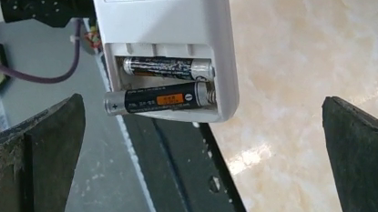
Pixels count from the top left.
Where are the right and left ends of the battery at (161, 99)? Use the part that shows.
(215, 92) and (104, 105)

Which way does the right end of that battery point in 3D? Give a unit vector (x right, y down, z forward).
x=0.94, y=-0.10, z=-0.33

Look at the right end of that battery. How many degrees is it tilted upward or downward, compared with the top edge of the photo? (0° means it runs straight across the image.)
Up by 7°.

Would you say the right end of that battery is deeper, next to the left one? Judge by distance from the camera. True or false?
False.

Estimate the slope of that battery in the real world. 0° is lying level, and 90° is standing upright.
27°.

